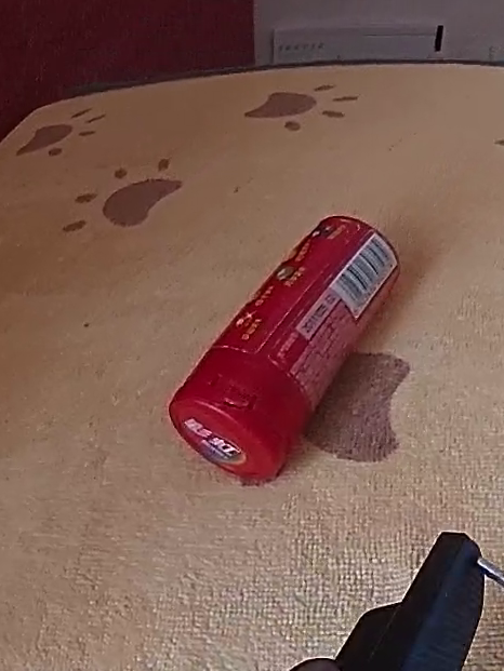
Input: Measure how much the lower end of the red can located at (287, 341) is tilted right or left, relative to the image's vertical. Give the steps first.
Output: Ends: lower (209, 462); upper (373, 226)
Result: 35° left.
